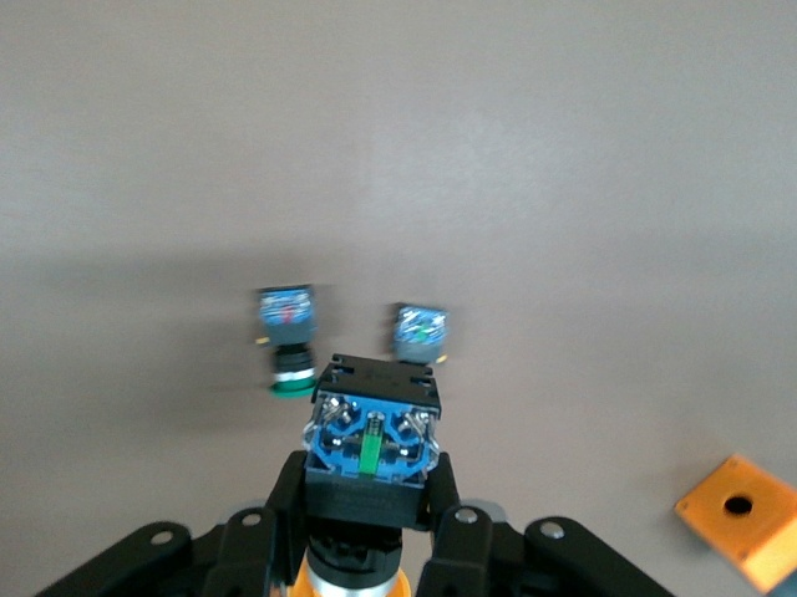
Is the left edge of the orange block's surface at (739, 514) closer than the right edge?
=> nope
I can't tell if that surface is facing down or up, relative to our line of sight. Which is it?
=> up
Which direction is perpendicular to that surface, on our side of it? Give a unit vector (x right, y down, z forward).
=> (-0.68, -0.71, -0.19)
